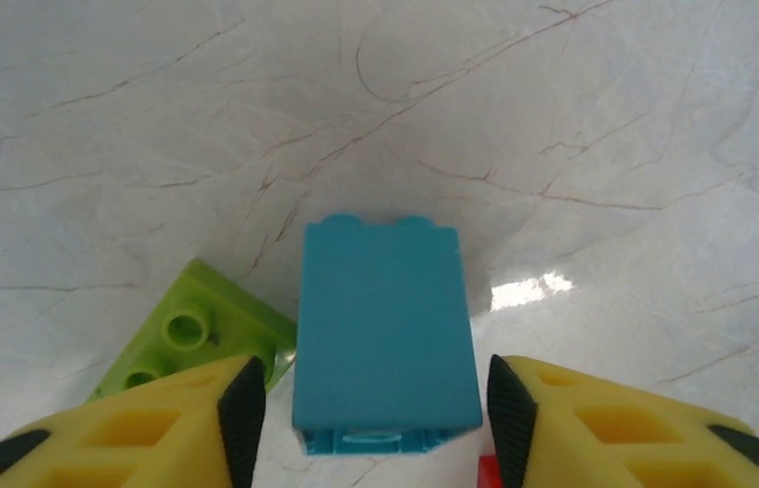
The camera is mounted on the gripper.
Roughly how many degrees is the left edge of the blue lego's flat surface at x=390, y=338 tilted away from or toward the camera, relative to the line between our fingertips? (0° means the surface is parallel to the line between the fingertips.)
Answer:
7° toward.
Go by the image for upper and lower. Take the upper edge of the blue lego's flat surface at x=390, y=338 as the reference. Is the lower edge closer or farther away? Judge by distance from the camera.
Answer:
Closer.
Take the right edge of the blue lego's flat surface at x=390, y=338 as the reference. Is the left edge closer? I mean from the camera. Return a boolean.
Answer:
True
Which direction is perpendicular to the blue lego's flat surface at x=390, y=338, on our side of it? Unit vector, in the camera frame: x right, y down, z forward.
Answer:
(0.12, -0.48, -0.87)
